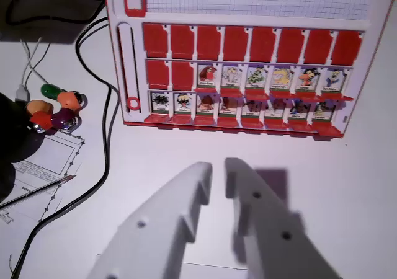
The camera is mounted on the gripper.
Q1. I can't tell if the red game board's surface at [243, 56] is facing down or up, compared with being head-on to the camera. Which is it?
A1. down

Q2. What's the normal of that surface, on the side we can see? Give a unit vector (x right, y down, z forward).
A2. [-0.08, 0.50, -0.86]

